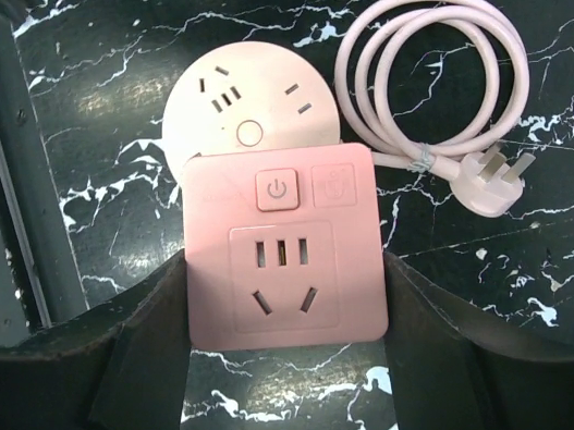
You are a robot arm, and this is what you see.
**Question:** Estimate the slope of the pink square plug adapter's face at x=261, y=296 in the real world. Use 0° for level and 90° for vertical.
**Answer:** 12°

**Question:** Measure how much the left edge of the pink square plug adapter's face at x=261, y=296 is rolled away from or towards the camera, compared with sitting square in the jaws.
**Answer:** 3° away from the camera

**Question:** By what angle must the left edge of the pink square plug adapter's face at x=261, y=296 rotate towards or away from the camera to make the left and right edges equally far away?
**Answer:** turn it 7° towards the camera

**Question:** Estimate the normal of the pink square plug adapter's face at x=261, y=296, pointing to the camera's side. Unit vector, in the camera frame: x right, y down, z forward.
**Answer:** (-0.07, -0.10, -0.99)

